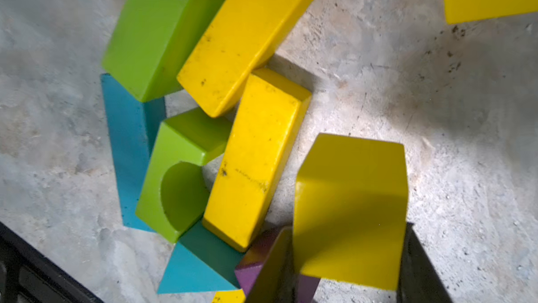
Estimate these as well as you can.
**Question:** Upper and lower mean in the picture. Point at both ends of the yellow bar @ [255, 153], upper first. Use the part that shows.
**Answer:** [282, 74] and [223, 246]

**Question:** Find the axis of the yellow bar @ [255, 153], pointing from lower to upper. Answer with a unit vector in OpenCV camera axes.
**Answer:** (0.29, -0.80, -0.53)

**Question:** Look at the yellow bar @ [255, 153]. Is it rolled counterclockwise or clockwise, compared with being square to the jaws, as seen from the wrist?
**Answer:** CW

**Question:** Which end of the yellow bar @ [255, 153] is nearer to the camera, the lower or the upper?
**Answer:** upper

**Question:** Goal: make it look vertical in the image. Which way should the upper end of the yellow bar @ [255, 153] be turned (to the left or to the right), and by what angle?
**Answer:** turn it left by 19°

